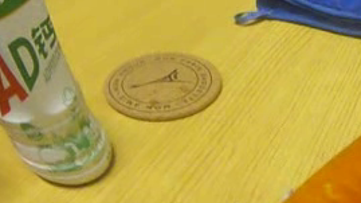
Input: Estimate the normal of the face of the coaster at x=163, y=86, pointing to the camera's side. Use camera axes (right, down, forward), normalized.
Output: [-0.19, -0.77, -0.61]
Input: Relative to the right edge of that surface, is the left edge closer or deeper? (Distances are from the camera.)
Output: deeper
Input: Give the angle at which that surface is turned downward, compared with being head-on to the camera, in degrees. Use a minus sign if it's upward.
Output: -54
